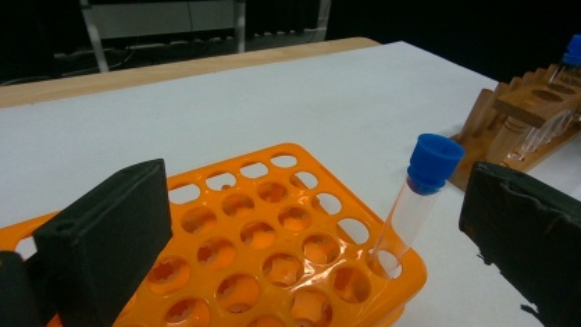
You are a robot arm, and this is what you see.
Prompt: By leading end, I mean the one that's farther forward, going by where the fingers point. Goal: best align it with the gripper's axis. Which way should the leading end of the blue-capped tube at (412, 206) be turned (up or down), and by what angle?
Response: turn it 68 degrees up

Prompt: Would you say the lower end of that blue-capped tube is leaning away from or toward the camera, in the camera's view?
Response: away from the camera

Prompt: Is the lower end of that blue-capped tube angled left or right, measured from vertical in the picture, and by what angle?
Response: 26 degrees left

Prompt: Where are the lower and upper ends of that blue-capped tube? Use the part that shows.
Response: (378, 274) and (446, 137)

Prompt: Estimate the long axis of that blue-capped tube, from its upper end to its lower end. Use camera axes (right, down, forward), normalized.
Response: x=-0.08, y=0.77, z=0.64

